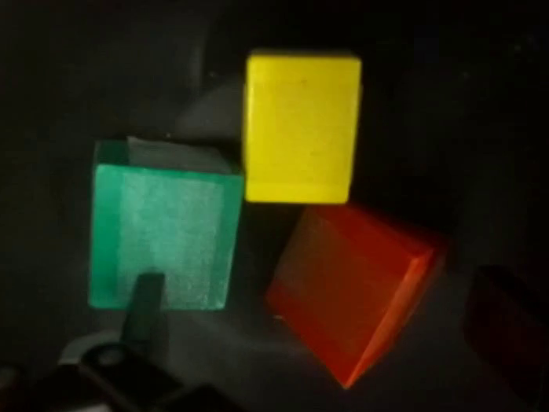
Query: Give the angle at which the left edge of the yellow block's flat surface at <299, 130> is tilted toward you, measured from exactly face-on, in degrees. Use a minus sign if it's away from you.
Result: 3
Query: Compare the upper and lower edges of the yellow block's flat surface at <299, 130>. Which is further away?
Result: lower
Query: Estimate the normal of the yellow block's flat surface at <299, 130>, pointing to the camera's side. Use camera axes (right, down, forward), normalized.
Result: (0.02, 0.28, -0.96)
